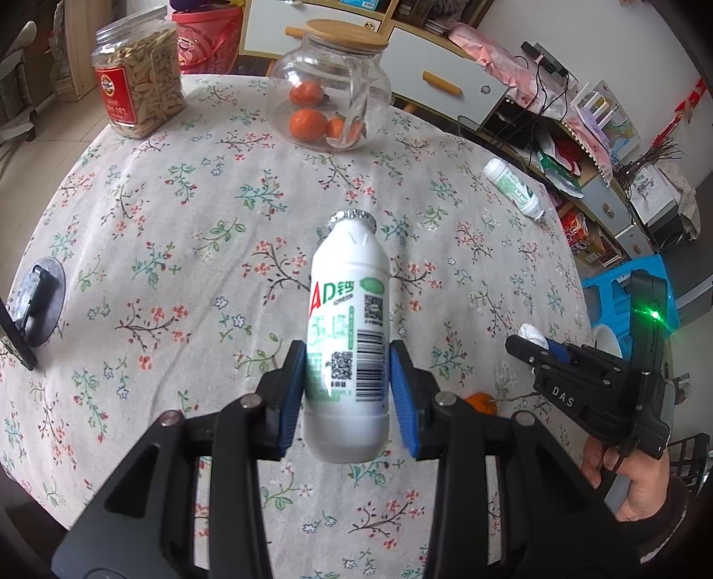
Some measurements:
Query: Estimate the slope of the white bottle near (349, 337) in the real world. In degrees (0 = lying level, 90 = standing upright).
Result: 3°
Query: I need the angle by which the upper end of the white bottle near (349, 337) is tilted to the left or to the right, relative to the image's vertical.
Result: right by 1°
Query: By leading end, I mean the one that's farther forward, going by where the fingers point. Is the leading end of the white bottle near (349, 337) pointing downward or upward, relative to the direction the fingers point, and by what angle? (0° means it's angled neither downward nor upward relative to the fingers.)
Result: up by 53°
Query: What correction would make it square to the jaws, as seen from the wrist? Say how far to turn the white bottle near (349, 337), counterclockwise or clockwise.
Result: turn it CCW by 1°
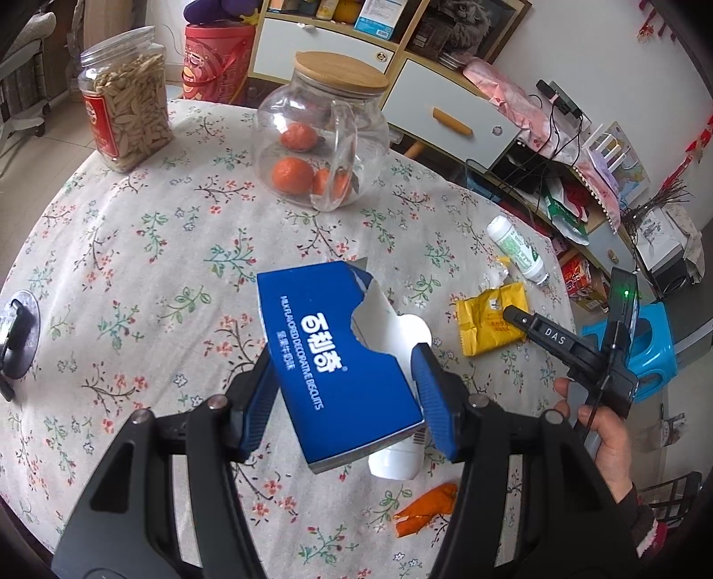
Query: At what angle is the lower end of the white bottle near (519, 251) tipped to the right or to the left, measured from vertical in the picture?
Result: right by 39°
